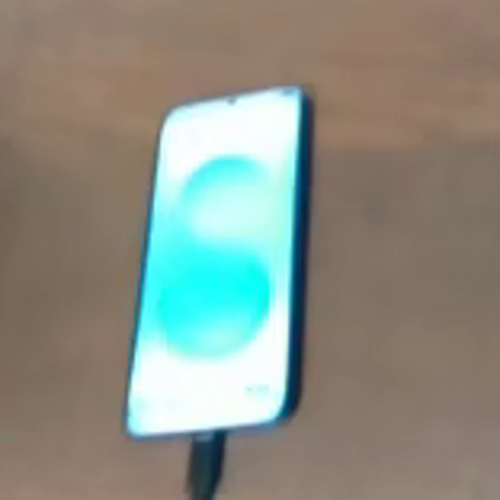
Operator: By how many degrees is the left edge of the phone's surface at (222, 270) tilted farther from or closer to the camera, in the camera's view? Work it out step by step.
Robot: Normal (right, down, forward): x=-0.42, y=-0.41, z=-0.81
Result: 28 degrees farther
